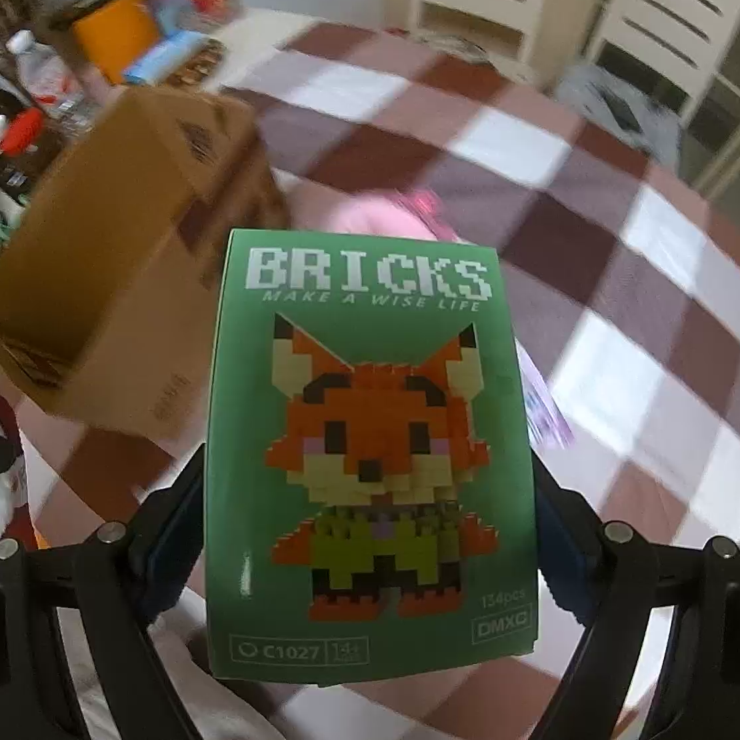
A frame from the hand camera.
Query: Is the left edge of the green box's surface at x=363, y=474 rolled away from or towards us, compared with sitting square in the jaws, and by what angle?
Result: 8 degrees towards.
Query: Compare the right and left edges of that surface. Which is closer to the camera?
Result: Left.
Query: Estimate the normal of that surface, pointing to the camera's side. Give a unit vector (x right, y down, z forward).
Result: (0.15, -0.30, -0.94)
